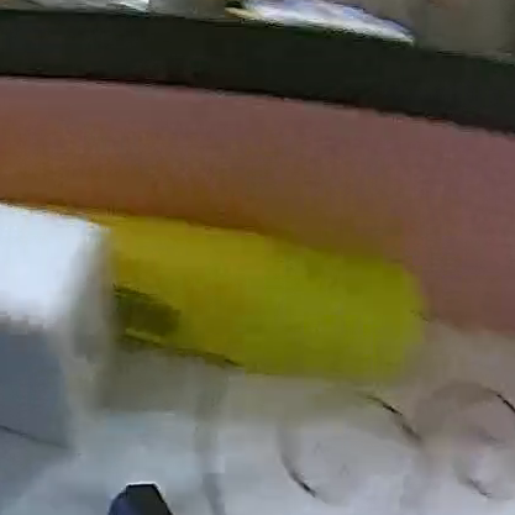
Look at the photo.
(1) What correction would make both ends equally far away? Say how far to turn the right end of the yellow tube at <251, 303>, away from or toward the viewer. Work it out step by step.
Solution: Ends: right <421, 341>; left <79, 266>
Axis, left to right (right, down, forward): [0.98, 0.20, 0.10]
Result: Turn it toward the viewer by 6°.
